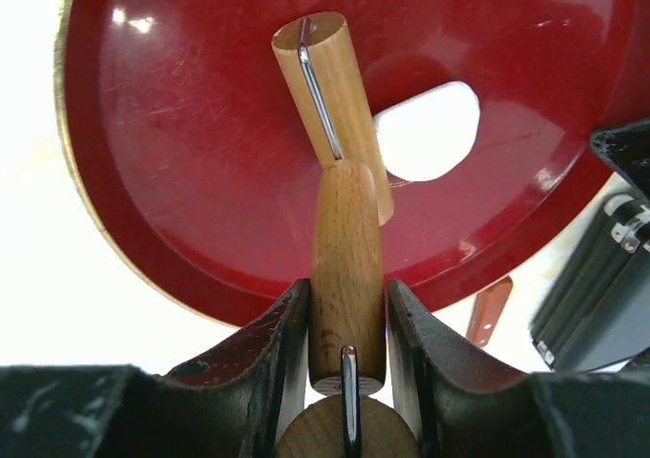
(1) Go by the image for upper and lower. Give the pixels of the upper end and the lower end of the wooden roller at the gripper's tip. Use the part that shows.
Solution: column 349, row 159 and column 343, row 394
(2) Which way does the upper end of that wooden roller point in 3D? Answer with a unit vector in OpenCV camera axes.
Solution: [0.05, -0.79, 0.61]
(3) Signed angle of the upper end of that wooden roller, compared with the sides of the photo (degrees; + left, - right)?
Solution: -1
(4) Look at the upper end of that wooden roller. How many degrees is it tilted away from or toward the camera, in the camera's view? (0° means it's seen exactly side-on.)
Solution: away by 35°
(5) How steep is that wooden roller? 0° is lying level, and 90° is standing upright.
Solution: 70°
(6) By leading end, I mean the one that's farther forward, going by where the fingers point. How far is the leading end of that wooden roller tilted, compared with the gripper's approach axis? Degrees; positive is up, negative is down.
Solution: 3
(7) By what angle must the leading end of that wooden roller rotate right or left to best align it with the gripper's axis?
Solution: 0°
